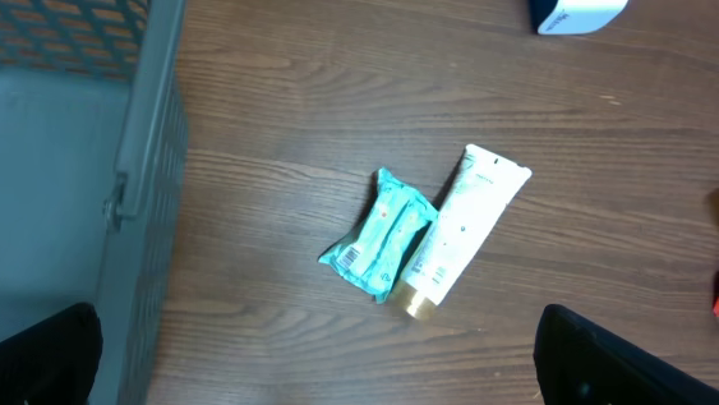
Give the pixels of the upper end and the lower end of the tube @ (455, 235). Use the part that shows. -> (502, 155) and (408, 313)
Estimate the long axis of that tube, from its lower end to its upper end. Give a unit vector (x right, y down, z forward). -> x=0.55, y=-0.80, z=0.26
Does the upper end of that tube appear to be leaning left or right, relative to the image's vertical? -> Right
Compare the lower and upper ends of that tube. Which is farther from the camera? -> The upper end
